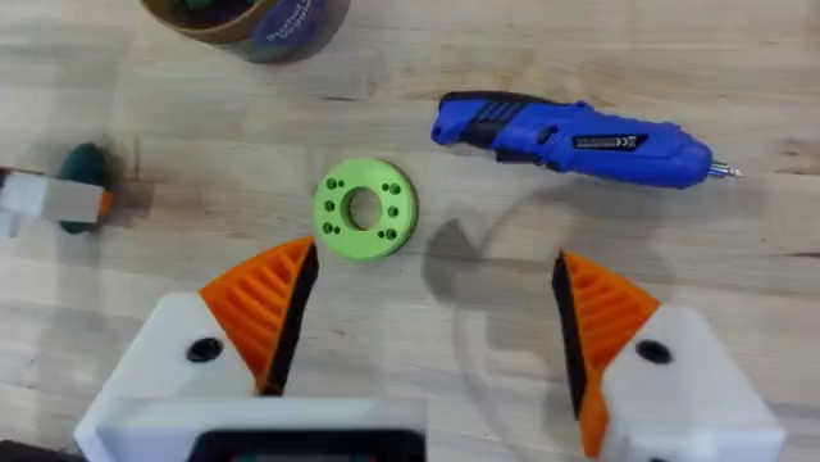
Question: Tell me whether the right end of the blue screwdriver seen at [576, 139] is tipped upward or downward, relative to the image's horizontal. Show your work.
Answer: Ends: right [742, 173]; left [436, 111]
Result: downward

